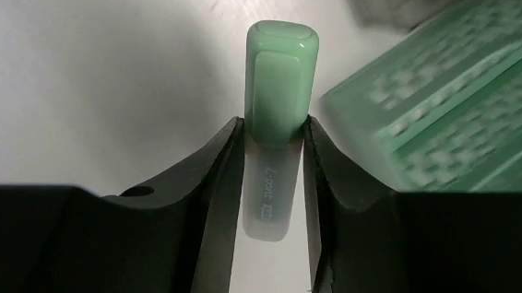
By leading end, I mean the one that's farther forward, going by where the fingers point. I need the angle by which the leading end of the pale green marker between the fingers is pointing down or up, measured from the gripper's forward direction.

Up by 70°.

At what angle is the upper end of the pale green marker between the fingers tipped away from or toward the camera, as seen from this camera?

Toward the camera by 42°.

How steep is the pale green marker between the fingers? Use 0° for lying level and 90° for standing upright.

18°.

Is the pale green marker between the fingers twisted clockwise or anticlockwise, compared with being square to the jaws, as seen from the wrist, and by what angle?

Clockwise by 4°.

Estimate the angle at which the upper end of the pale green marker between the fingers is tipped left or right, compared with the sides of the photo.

Right by 4°.

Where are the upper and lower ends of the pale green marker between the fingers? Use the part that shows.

x=281, y=21 and x=266, y=240

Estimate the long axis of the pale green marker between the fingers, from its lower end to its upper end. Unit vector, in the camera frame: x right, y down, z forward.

(0.03, -0.76, -0.65)

